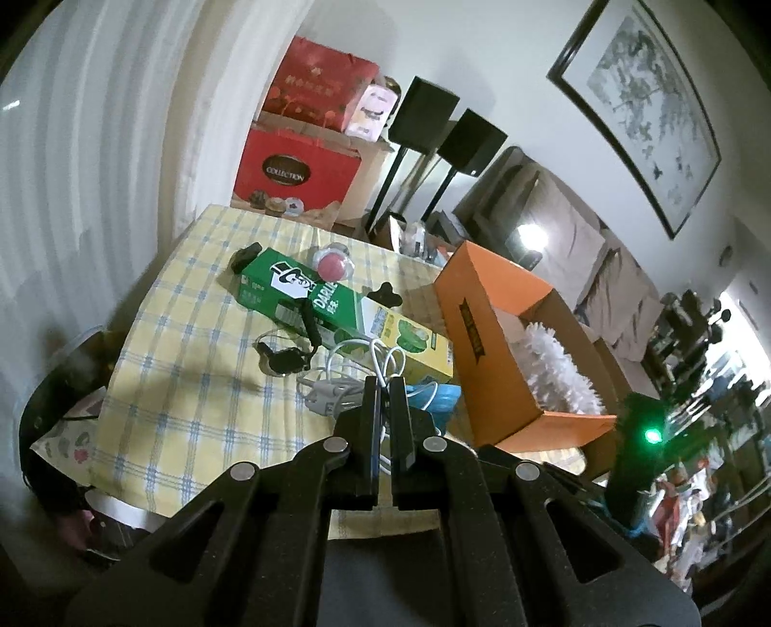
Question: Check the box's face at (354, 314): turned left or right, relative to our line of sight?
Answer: Right

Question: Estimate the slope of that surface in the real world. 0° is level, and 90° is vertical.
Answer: 1°

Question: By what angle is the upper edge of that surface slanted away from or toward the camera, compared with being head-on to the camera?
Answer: Away from the camera by 45°

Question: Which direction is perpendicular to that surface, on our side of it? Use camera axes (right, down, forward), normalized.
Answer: [0.44, -0.66, -0.61]

